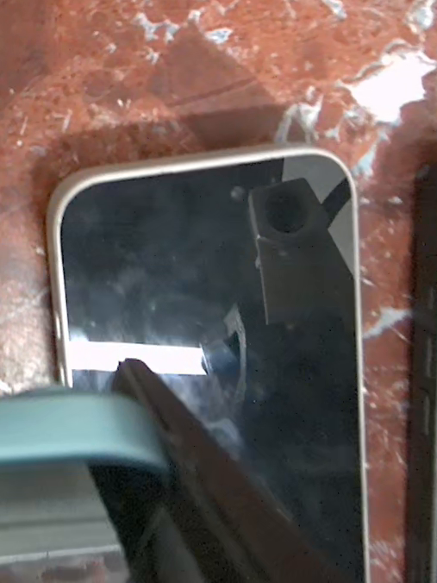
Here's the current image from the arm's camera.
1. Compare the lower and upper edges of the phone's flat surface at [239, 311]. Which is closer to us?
upper
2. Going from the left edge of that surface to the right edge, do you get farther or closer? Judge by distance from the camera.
farther
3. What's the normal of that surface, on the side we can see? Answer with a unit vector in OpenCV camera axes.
(0.47, 0.40, -0.79)
